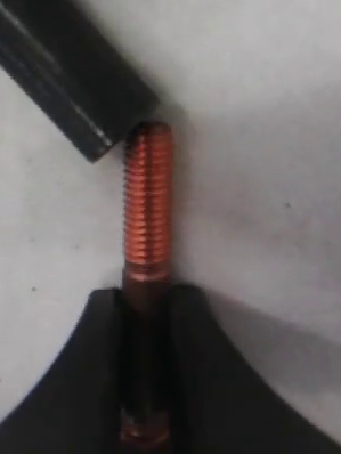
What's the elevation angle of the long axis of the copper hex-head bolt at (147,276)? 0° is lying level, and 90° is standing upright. 8°
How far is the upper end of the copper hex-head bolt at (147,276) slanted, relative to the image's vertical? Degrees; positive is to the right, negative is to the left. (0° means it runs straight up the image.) 1
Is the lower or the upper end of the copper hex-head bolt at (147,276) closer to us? The upper end
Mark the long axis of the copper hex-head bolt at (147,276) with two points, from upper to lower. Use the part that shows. (150,122) and (143,452)
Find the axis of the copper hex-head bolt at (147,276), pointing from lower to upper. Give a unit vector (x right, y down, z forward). (0.03, -0.97, -0.24)
